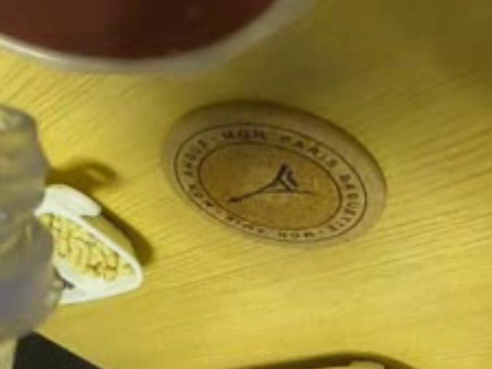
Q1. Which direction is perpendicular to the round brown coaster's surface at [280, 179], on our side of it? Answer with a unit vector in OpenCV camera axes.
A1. [-0.27, 0.77, -0.58]

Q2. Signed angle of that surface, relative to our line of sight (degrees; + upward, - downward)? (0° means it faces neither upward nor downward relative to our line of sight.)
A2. -52

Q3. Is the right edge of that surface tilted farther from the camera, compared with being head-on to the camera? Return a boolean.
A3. False

